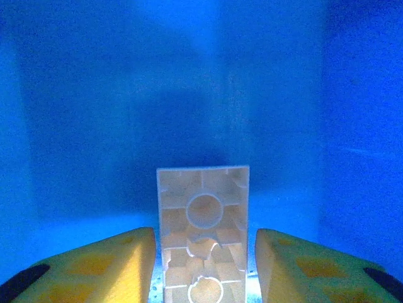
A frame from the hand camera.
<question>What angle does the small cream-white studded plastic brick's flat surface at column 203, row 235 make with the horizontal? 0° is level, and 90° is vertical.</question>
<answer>2 deg</answer>
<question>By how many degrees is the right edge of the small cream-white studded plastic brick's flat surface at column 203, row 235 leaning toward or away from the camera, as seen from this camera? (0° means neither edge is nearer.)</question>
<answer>away from the camera by 5 deg</answer>
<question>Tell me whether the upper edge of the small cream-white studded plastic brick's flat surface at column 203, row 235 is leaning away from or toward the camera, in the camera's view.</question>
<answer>toward the camera</answer>
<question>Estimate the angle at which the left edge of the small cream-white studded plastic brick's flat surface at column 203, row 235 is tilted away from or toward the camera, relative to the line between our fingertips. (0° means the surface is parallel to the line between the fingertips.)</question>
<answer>toward the camera by 6 deg</answer>
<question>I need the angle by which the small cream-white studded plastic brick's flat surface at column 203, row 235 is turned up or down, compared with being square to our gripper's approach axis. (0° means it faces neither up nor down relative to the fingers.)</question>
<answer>up by 20 deg</answer>
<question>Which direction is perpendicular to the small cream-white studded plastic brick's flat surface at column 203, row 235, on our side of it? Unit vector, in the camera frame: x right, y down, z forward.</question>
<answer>(0.08, 0.12, -0.99)</answer>
